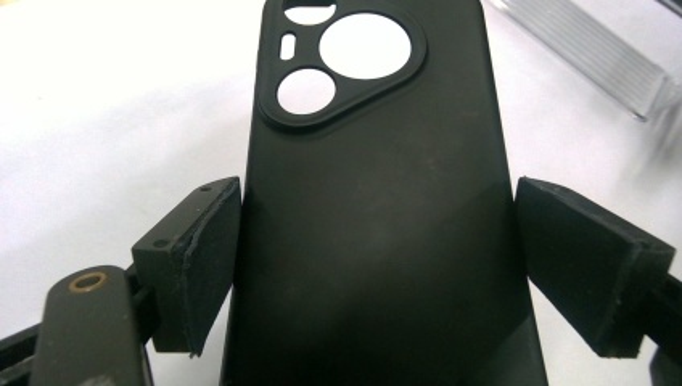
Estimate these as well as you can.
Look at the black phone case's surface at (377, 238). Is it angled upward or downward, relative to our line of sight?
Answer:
up
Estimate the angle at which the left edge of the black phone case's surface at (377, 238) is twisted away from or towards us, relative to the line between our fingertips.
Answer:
away by 3°
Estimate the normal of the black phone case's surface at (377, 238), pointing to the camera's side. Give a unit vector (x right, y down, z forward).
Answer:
(-0.05, -0.36, -0.93)
